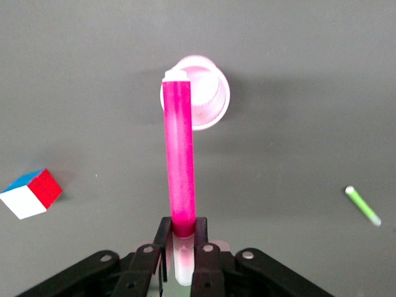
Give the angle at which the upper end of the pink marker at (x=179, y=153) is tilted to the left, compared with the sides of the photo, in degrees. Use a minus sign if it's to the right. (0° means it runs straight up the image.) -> 3
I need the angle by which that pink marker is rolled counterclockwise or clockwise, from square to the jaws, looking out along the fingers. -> 1 degree counterclockwise
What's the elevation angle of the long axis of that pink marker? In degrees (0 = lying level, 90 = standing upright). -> 14 degrees
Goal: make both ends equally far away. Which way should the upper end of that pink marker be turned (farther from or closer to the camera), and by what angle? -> Turn it 14 degrees farther from the camera
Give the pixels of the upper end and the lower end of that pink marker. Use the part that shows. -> (x=175, y=70) and (x=184, y=237)
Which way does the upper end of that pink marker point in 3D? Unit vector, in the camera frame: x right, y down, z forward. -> (-0.04, -0.98, -0.20)
